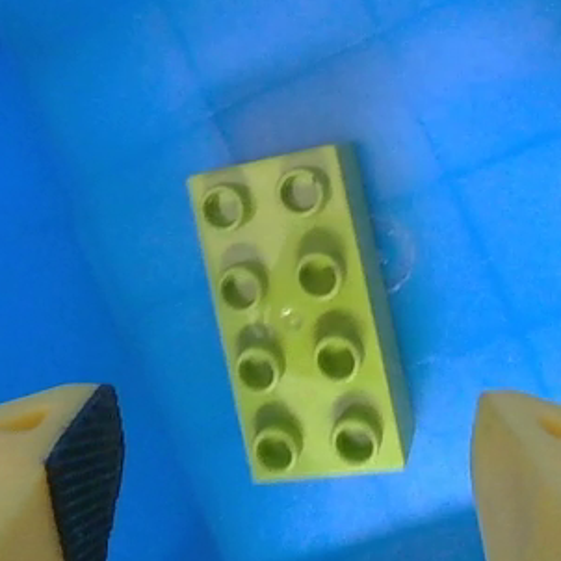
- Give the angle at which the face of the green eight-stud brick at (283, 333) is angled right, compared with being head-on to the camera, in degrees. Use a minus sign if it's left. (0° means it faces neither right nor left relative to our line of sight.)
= -17
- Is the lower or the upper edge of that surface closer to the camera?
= Upper.
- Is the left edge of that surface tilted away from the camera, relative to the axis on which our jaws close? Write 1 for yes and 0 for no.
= 1
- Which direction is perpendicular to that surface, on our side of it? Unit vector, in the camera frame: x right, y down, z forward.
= x=-0.28, y=0.18, z=-0.94
